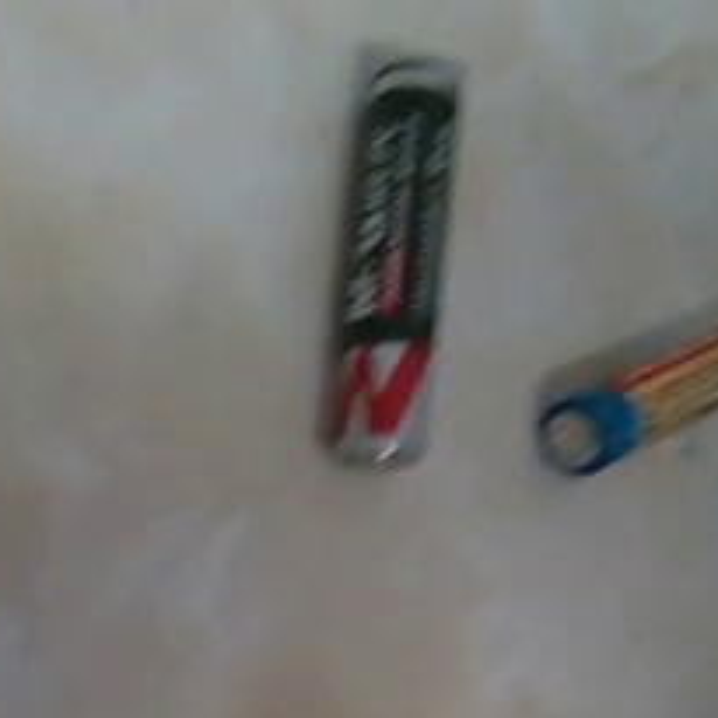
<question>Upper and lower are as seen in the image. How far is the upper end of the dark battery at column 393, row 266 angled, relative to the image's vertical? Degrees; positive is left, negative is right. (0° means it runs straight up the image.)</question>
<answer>-5</answer>
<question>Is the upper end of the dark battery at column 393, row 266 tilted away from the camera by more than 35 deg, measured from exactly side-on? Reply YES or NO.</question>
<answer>NO</answer>
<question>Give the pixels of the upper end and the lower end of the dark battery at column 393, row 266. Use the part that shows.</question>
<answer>column 412, row 48 and column 375, row 463</answer>
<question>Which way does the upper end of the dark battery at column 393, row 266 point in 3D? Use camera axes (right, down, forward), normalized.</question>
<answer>[0.05, -0.96, 0.29]</answer>
